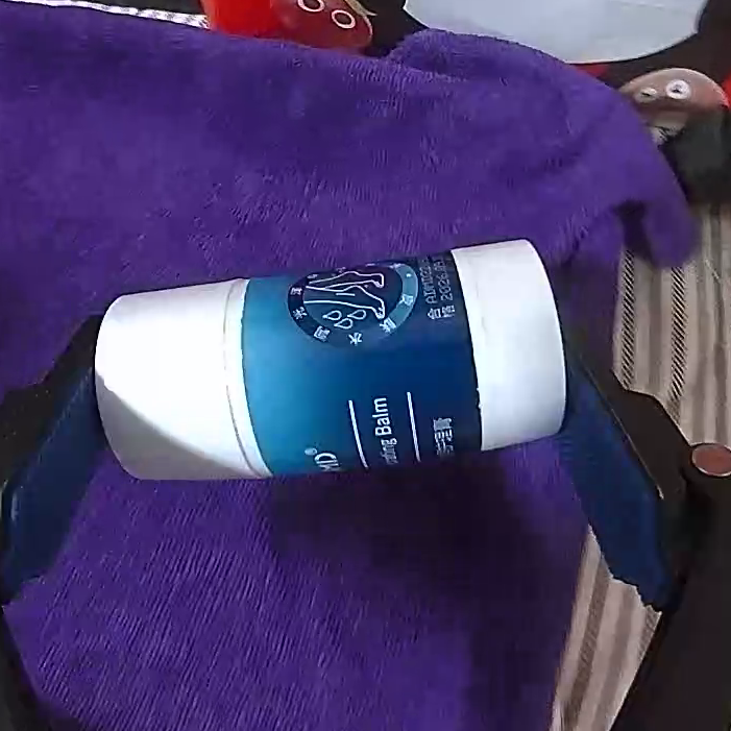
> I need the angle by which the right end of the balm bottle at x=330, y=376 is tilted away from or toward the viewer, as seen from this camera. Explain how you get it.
Ends: right x=560, y=330; left x=97, y=402
Axis, left to right (right, down, forward): (0.99, -0.17, -0.04)
Result: 7 degrees toward
